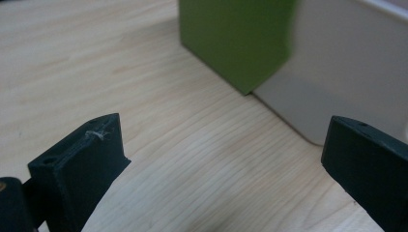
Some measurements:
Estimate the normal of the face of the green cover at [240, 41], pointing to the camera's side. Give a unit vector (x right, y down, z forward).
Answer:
x=-0.79, y=0.45, z=-0.42
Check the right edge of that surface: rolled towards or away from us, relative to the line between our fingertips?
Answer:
Towards.
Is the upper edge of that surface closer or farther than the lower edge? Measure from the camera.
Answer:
Closer.
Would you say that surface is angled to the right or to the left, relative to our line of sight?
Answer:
Left.
